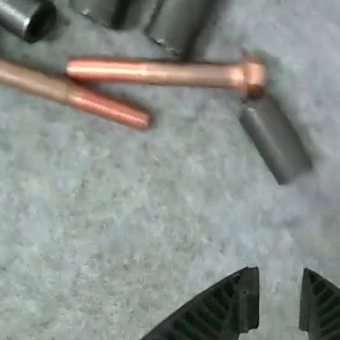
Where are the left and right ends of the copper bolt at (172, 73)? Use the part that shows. (66, 67) and (266, 79)
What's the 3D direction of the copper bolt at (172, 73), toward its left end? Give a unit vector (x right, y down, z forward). [-0.99, -0.01, 0.16]
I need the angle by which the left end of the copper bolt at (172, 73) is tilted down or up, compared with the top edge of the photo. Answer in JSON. {"direction": "up", "degrees": 3}
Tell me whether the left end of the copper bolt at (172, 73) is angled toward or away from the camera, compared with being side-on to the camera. away
